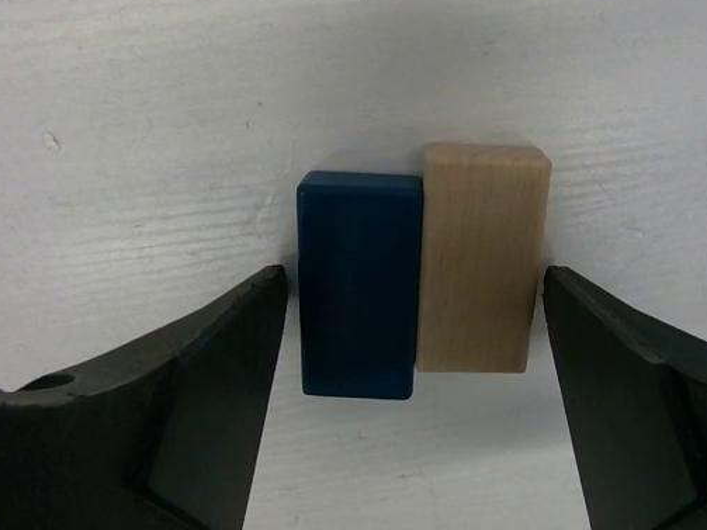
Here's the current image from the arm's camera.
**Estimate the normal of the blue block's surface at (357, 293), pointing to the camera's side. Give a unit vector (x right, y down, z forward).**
[-0.11, 0.40, -0.91]

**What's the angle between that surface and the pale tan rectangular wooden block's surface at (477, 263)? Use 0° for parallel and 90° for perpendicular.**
1 deg

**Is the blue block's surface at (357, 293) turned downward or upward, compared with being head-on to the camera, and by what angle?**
Downward by 27 deg

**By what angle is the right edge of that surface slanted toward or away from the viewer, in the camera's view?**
Toward the viewer by 7 deg

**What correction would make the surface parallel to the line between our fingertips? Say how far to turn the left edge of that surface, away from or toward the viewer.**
Turn it away from the viewer by 1 deg

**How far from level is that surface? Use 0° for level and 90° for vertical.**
1 deg

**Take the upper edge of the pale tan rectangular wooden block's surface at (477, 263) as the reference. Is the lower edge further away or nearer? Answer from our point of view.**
Further away

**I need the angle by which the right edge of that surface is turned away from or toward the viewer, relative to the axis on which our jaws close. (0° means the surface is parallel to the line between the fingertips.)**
Away from the viewer by 1 deg

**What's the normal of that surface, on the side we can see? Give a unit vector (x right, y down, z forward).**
[-0.09, 0.41, -0.91]

